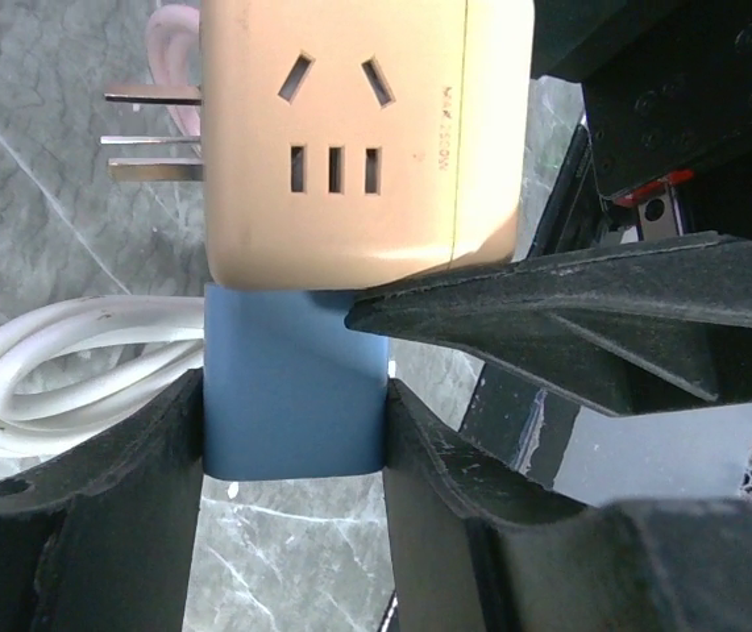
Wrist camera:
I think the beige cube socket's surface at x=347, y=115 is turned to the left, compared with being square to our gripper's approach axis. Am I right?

no

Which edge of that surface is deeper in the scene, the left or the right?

right

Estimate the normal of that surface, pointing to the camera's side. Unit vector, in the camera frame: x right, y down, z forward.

x=0.27, y=0.19, z=-0.94

